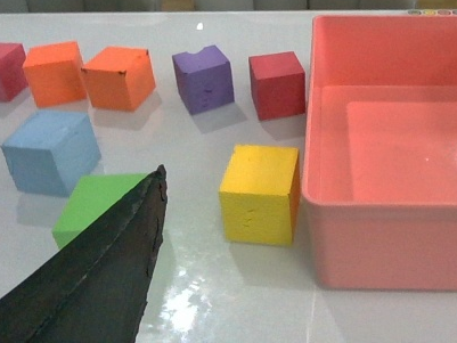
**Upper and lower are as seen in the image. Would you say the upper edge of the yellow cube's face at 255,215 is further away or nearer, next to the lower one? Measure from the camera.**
Nearer

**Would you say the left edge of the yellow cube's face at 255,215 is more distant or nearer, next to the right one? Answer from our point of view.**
More distant

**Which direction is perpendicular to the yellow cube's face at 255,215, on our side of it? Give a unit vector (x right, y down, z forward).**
[-0.25, 0.67, -0.70]

